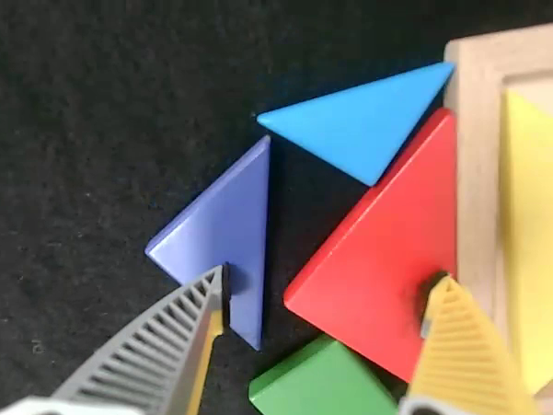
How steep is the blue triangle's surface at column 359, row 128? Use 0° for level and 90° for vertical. 2°
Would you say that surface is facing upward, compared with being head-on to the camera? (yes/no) No
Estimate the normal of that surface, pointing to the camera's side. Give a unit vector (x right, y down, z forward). x=0.03, y=0.40, z=-0.92
